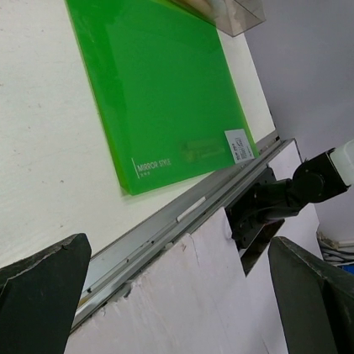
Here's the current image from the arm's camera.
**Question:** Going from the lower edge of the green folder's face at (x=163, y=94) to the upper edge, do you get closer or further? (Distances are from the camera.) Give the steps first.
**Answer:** Normal (right, down, forward): (0.75, -0.25, -0.61)
Result: further

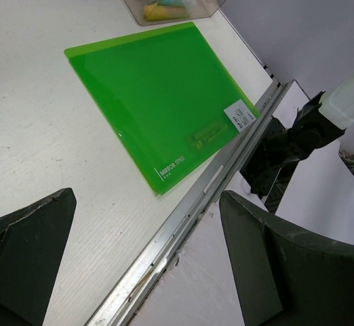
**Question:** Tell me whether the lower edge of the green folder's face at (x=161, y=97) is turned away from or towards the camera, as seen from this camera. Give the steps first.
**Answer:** Normal (right, down, forward): (0.55, -0.34, -0.77)
Result: towards

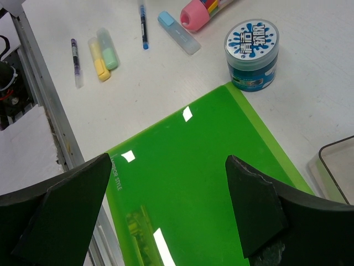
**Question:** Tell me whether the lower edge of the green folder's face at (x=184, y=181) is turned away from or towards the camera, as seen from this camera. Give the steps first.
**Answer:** Normal (right, down, forward): (-0.32, -0.35, -0.88)
Result: towards

